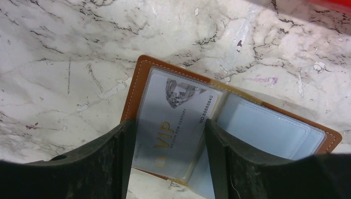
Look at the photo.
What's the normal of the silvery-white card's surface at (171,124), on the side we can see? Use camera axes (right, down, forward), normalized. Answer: (-0.05, 0.31, -0.95)
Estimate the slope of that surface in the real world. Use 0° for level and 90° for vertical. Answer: 2 degrees
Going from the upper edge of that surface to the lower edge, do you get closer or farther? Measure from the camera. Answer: farther
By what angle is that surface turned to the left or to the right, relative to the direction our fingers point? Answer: 3 degrees to the left
